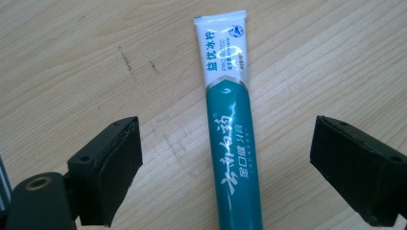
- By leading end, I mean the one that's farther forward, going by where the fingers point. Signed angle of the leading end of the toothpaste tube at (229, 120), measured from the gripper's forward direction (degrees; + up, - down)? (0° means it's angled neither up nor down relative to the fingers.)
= 55
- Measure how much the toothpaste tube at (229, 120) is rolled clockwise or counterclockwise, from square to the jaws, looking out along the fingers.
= Counterclockwise by 5°.
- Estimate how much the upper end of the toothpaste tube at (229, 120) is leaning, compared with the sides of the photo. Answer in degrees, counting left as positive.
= 7
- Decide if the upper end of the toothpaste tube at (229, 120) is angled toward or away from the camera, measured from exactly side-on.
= Away.
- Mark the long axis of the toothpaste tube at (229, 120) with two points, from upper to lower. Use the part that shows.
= (216, 14) and (241, 229)
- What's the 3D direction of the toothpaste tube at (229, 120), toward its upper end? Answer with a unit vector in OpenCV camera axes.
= [-0.08, -0.95, 0.30]
